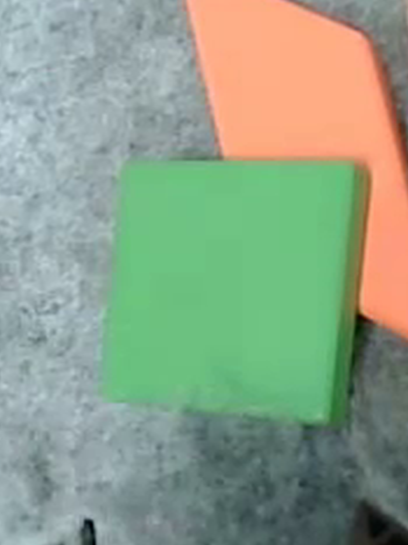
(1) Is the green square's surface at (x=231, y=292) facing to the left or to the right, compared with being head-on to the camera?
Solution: left
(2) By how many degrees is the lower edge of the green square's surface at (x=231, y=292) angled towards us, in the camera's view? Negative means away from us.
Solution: 16
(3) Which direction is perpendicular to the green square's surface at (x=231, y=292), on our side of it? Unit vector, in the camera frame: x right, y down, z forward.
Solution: (-0.22, -0.29, -0.93)
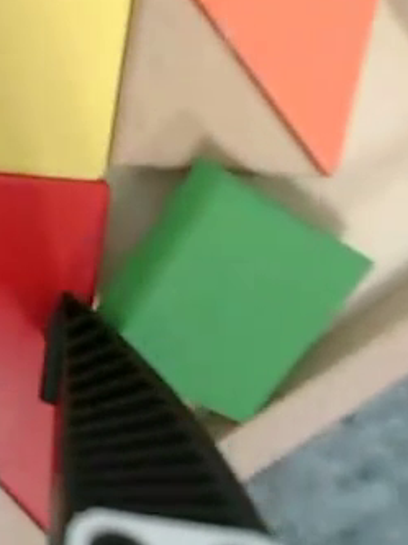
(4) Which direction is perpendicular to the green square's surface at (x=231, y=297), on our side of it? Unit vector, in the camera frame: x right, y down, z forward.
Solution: (0.34, 0.39, -0.86)
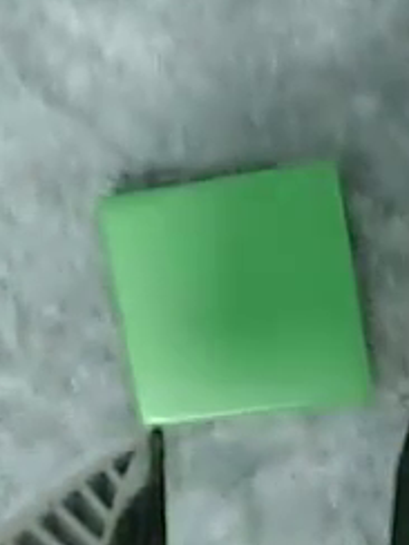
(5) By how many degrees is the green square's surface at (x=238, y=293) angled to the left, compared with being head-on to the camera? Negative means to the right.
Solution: 7
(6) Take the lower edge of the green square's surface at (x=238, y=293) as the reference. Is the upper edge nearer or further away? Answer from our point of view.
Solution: nearer
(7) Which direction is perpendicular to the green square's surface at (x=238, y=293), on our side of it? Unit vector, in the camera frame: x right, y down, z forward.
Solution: (-0.15, 0.13, -0.98)
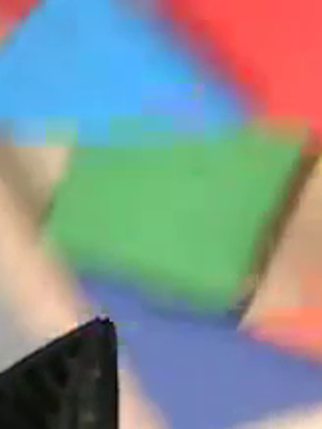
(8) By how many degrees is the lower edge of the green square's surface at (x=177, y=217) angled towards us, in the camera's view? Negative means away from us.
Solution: -29
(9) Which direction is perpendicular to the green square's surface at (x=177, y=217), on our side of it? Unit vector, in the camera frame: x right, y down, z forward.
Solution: (-0.09, 0.48, -0.88)
